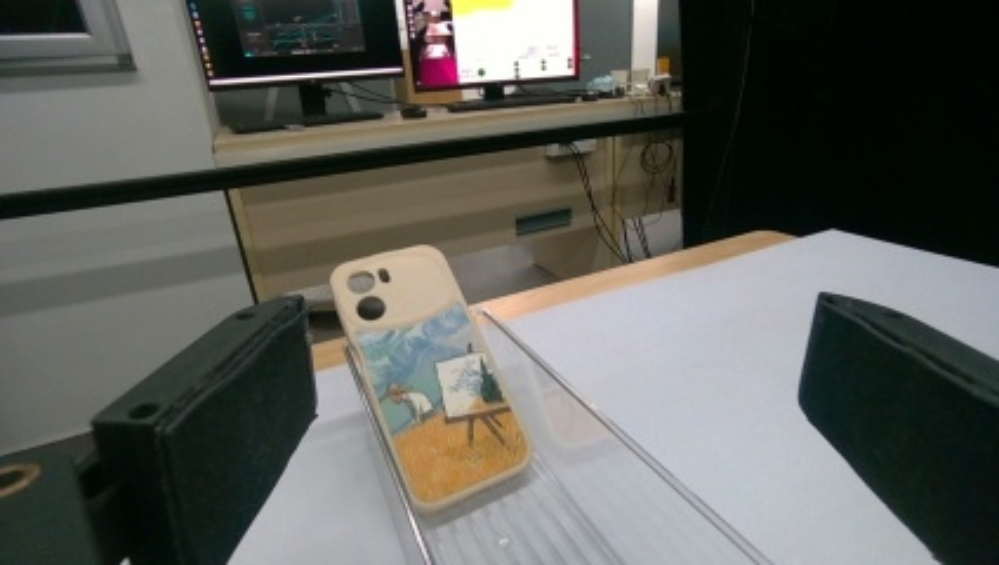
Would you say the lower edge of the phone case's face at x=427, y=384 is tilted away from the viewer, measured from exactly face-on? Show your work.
Normal (right, down, forward): x=0.21, y=-0.53, z=-0.82
Result: no
